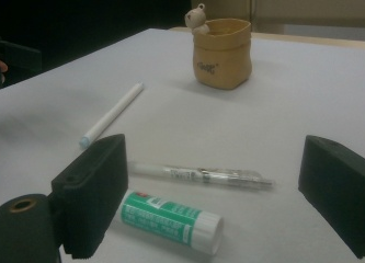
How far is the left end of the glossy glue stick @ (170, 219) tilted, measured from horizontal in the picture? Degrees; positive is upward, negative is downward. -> 20
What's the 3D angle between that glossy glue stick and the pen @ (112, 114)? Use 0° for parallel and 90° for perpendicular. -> 84 deg
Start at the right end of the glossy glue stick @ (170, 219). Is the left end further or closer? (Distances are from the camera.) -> Further
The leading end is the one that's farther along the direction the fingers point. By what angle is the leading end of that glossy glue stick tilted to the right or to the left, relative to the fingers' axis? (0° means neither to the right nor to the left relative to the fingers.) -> Left by 64 deg
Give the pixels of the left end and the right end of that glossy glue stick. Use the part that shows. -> (121, 202) and (221, 237)
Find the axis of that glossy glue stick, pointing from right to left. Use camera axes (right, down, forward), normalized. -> [-0.89, -0.16, 0.43]
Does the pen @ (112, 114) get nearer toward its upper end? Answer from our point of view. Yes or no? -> No
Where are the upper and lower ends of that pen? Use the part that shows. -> (142, 84) and (80, 146)
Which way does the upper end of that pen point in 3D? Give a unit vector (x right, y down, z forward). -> [0.34, -0.61, 0.72]
